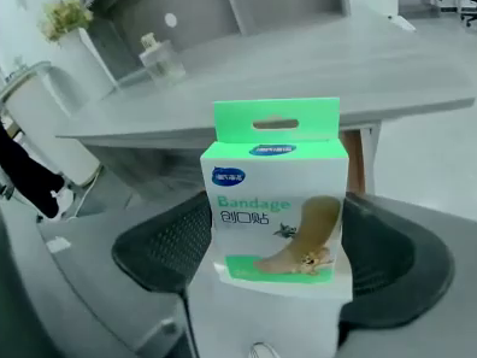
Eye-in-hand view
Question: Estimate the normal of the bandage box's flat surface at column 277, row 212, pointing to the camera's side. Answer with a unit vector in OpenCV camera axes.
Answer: x=-0.22, y=0.50, z=-0.83

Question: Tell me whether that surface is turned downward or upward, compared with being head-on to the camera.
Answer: down

